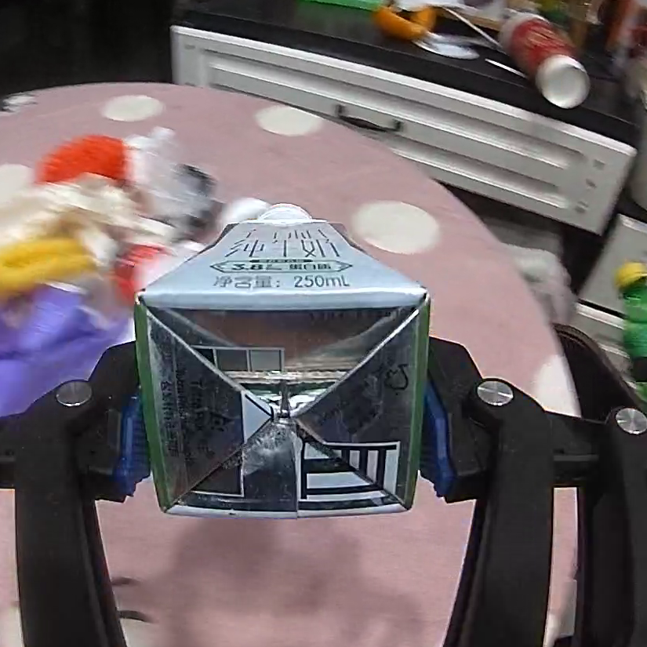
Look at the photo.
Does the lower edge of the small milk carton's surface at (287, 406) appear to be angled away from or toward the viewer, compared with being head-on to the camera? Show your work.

Normal (right, down, forward): x=0.05, y=0.14, z=-0.99
Result: Away from the viewer.

